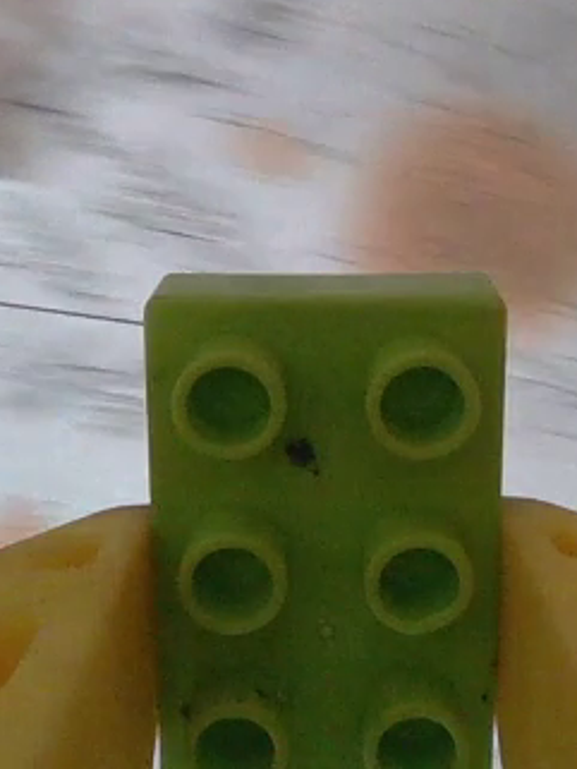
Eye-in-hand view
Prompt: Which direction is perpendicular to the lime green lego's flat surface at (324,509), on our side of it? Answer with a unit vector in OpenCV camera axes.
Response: [-0.07, 0.26, -0.96]

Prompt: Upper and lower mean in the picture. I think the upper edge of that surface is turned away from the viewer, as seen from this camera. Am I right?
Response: no

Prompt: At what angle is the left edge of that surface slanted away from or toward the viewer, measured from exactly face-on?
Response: 2° away

